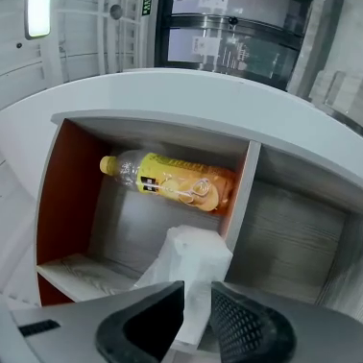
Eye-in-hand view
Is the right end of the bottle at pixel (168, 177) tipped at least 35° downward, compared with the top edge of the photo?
no

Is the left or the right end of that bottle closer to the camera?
the right end

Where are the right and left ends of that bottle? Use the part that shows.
(230, 195) and (100, 161)

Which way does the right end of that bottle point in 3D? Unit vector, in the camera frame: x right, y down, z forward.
x=0.92, y=0.25, z=-0.29

